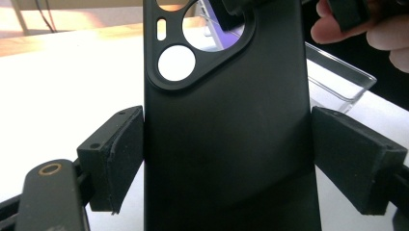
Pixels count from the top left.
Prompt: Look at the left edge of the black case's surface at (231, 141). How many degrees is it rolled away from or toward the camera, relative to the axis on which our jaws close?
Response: Away from the camera by 3°.

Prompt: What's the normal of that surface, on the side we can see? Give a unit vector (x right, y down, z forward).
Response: x=-0.05, y=-0.07, z=-1.00

